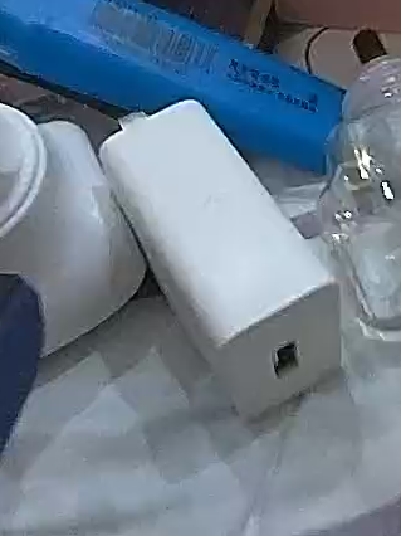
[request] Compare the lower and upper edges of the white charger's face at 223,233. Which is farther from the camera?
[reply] the upper edge
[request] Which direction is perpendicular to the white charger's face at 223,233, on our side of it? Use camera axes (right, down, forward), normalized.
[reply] (-0.22, -0.45, -0.86)
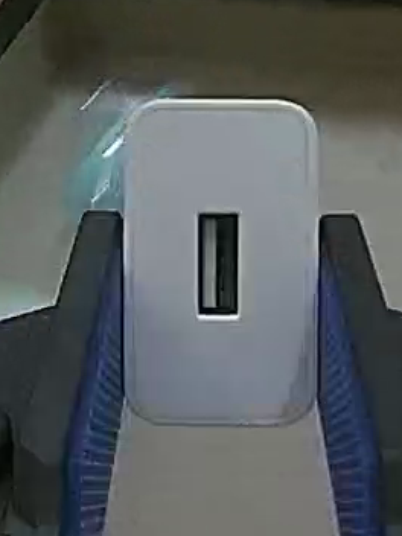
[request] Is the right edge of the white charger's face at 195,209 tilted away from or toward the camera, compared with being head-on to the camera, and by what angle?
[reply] 4° toward the camera
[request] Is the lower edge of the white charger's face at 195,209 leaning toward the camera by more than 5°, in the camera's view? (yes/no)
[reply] yes
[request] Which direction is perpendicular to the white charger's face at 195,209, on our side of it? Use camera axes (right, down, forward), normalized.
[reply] (-0.06, -0.17, -0.98)
